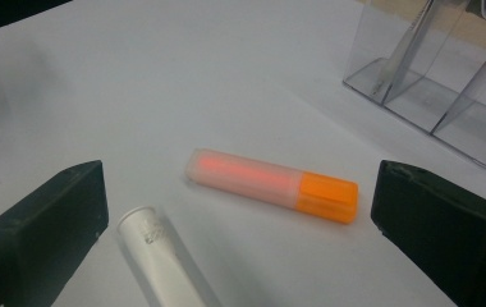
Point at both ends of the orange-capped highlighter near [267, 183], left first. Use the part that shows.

[187, 163] and [357, 205]

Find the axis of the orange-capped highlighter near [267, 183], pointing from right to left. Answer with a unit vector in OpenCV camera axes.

x=-0.95, y=-0.21, z=0.21

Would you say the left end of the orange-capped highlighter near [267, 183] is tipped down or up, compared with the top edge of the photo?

Up

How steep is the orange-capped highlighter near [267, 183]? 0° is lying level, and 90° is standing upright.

1°

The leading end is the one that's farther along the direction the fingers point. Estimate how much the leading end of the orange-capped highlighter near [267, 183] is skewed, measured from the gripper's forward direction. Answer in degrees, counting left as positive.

68

